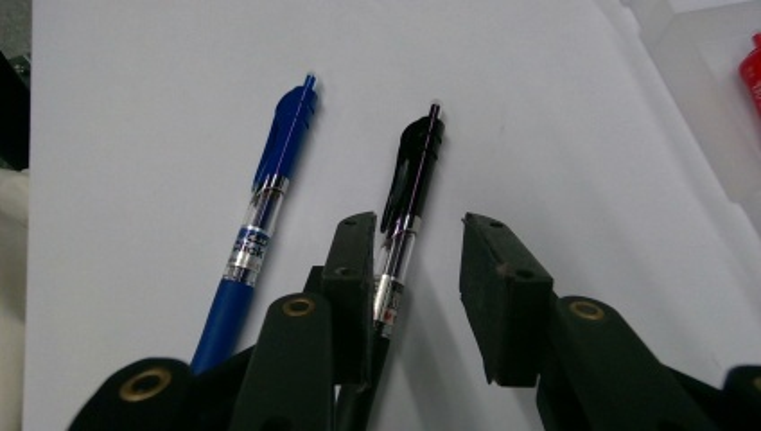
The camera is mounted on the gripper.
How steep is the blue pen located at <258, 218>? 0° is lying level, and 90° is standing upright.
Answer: 0°
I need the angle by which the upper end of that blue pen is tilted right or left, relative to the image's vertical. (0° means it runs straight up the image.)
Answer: right by 18°
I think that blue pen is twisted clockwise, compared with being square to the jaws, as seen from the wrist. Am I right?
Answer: yes
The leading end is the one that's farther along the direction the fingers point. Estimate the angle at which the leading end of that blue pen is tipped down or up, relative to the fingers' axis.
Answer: up by 50°
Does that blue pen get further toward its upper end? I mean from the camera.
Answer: yes
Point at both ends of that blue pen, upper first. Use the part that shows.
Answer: <305, 73> and <209, 375>
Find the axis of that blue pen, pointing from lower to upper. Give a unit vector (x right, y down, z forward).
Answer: [0.18, -0.91, 0.37]
